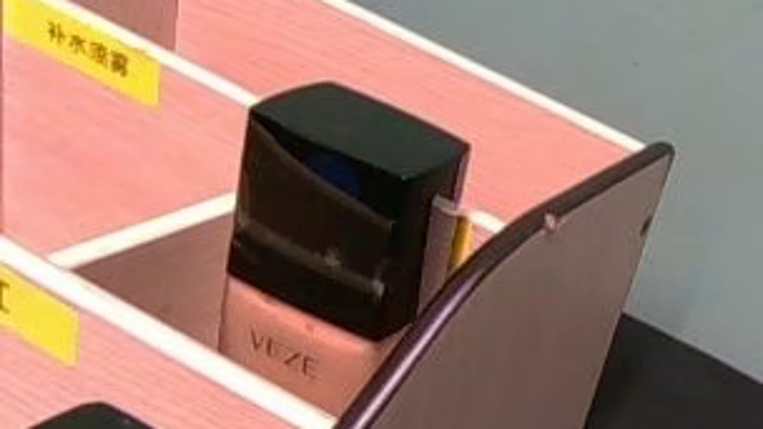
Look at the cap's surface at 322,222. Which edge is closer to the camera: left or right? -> Right.
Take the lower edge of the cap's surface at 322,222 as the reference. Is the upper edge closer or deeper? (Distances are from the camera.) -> Closer.
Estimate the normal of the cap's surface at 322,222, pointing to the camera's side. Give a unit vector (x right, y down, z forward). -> x=-0.55, y=0.32, z=-0.77
